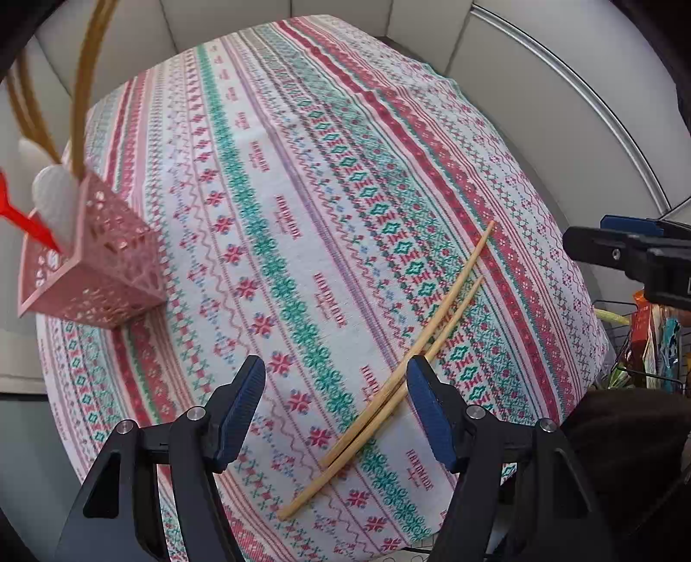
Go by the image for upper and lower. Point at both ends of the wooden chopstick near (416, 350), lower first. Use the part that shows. (321, 467) and (493, 220)
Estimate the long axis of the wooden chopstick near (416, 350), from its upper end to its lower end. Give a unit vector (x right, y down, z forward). [-0.61, 0.75, -0.26]
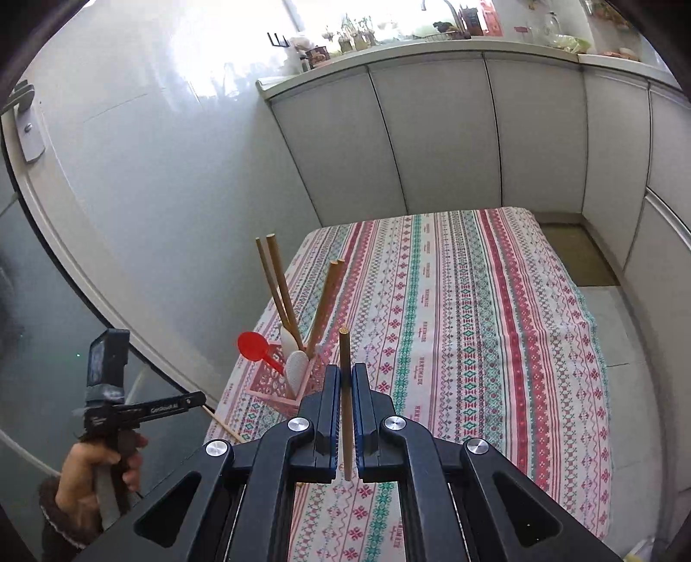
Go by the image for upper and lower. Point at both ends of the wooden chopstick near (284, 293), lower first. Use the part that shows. (301, 351) and (270, 234)
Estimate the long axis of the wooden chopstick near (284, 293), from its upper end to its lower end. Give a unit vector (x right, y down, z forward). [0.12, 0.87, 0.47]
